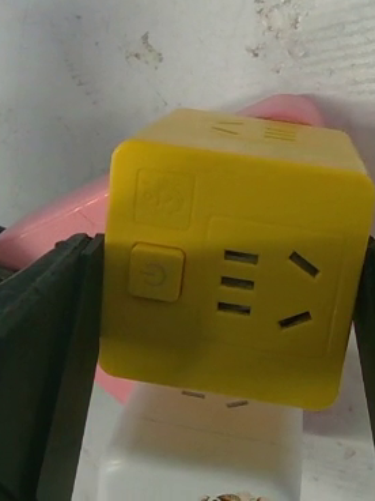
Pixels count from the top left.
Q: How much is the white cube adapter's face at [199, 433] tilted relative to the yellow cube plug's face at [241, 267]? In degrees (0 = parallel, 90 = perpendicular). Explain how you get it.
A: Normal (right, down, forward): (0.09, -0.89, -0.44)
Other normal: (-0.20, 0.31, -0.93)
Result: 83 degrees
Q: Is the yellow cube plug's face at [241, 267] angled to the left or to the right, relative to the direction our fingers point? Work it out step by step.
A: Normal (right, down, forward): (-0.20, 0.31, -0.93)
Fingers: (0.05, -0.84, 0.54)
Result: Left
